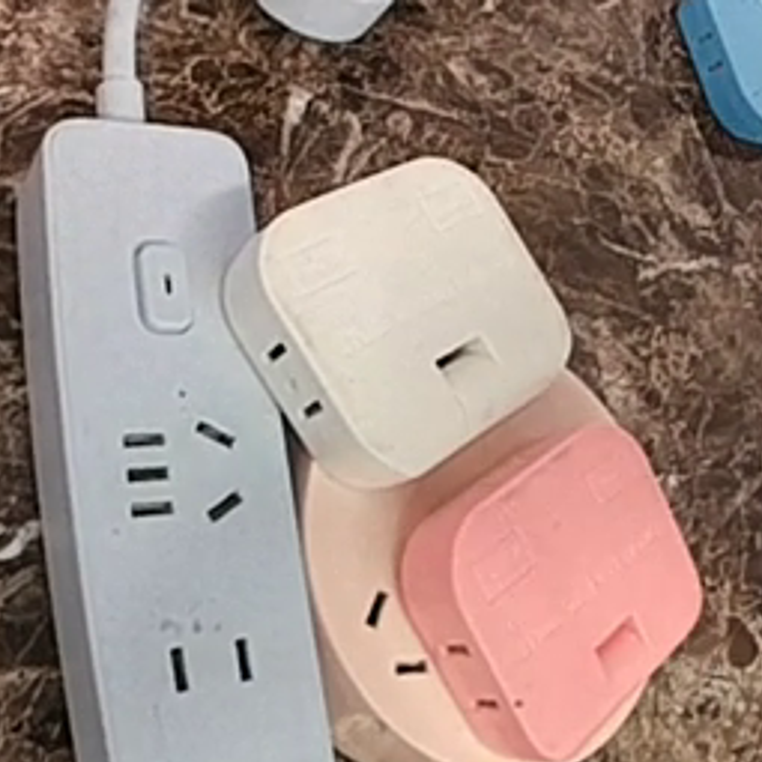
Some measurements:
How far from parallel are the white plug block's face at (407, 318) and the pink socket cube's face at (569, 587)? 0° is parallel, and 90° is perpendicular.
2 degrees

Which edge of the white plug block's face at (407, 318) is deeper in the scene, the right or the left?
The right edge

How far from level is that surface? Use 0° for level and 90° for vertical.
2 degrees

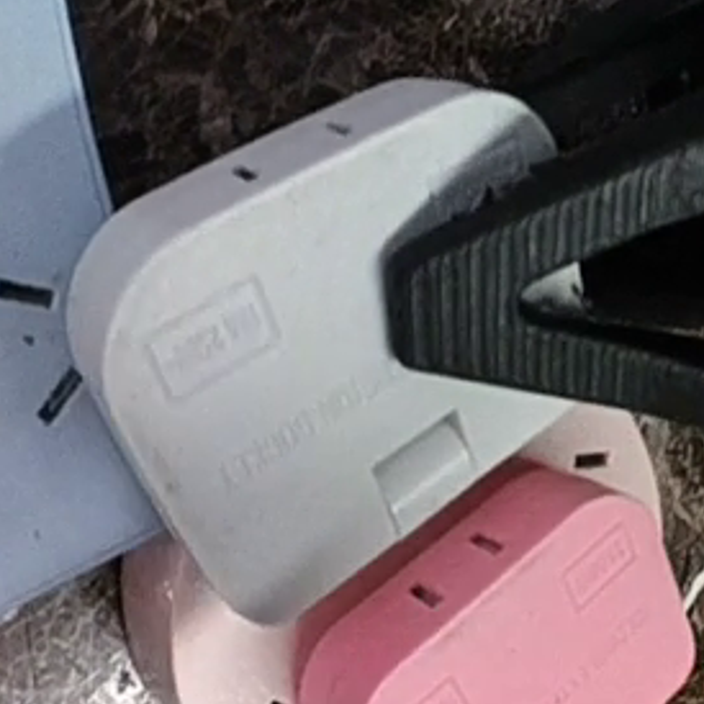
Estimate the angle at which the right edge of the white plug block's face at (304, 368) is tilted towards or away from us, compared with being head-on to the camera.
27 degrees away from us

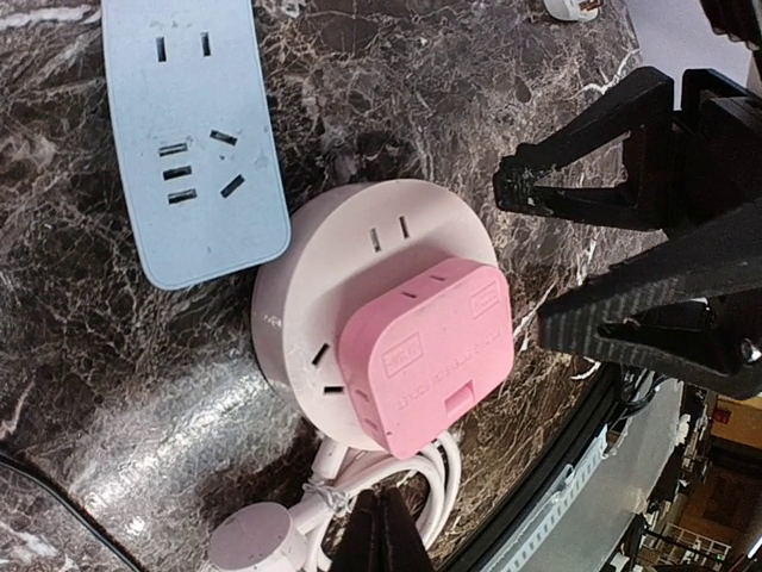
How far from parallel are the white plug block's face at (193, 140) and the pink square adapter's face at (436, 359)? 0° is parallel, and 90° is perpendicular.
3 degrees

